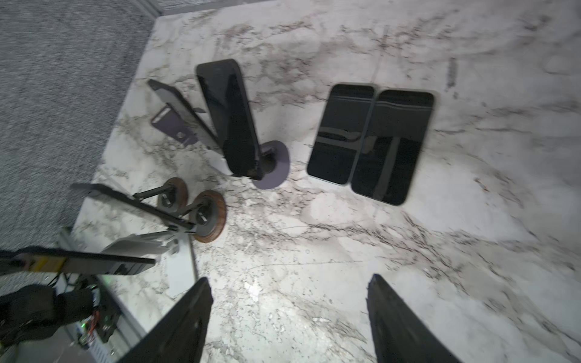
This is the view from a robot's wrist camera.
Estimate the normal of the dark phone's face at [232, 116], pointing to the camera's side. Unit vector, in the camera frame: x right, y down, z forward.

[-0.47, 0.57, -0.68]

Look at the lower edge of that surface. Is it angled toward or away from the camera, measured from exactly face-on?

away

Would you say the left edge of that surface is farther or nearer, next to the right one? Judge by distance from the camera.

farther

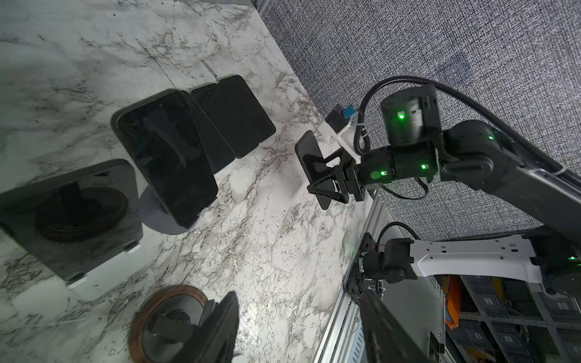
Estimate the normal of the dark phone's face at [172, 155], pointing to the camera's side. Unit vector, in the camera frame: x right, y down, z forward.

[0.88, 0.32, -0.34]

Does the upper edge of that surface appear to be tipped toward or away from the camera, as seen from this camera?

toward

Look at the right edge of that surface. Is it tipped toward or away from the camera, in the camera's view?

away

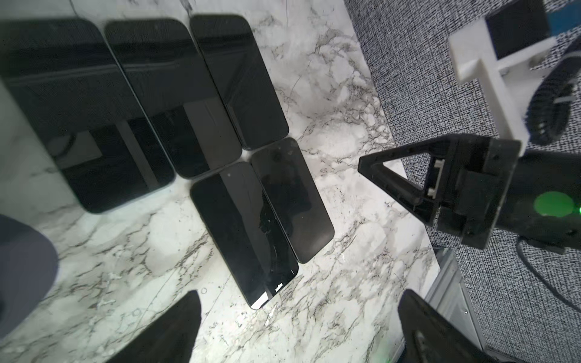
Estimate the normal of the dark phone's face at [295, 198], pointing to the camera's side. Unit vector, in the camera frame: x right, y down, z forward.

[0.47, -0.12, -0.87]

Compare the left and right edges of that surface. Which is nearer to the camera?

left

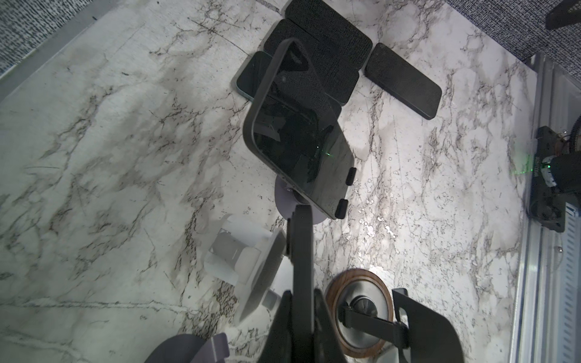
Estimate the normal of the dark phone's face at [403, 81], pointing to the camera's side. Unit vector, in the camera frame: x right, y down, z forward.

[0.20, -0.22, -0.95]

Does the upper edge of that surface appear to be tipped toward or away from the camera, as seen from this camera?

away

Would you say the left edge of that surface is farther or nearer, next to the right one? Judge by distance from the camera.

nearer

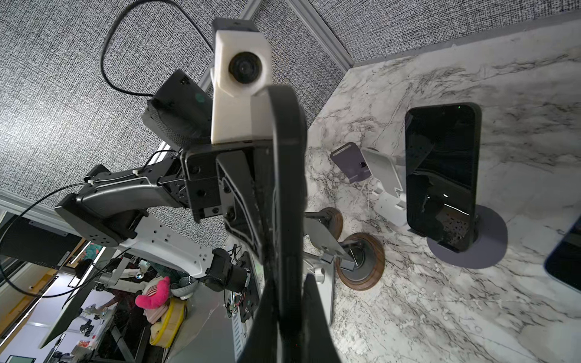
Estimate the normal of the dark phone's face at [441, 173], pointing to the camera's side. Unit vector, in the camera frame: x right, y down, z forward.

[-0.91, 0.27, -0.32]

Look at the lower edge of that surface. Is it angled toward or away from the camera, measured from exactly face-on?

away

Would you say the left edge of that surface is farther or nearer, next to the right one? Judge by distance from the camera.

farther

